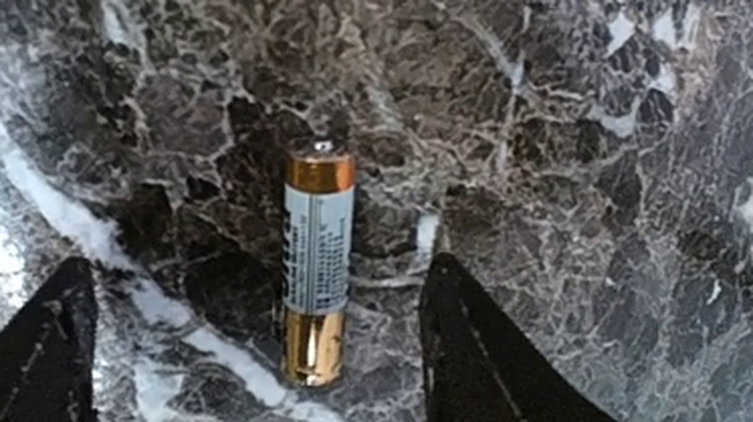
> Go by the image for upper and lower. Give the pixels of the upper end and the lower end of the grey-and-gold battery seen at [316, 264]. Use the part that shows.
[319, 142] and [310, 386]
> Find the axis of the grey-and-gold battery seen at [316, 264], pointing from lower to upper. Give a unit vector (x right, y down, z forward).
[0.05, -0.89, -0.46]
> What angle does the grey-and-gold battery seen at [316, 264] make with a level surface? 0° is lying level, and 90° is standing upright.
0 degrees
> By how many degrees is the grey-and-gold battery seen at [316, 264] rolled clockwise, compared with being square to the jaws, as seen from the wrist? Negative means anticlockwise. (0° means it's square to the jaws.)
0
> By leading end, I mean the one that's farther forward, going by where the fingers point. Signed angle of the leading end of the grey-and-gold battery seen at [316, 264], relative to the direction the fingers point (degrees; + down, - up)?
-70
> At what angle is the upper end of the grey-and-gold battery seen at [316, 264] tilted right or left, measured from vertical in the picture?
2 degrees right
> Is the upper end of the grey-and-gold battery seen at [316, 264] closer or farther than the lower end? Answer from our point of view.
Closer
